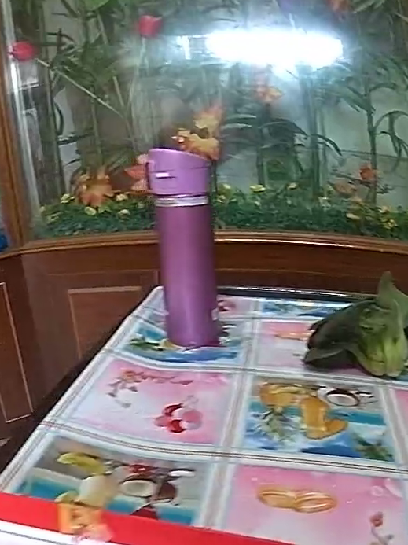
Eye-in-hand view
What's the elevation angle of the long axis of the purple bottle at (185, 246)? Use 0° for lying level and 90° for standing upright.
86 degrees.
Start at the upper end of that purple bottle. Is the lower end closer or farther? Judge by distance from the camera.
Farther.
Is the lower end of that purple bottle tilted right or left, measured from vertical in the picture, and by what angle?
4 degrees right.
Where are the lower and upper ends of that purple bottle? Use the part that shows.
(191, 346) and (176, 147)
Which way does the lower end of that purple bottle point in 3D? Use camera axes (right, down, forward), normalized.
x=0.04, y=0.96, z=0.26
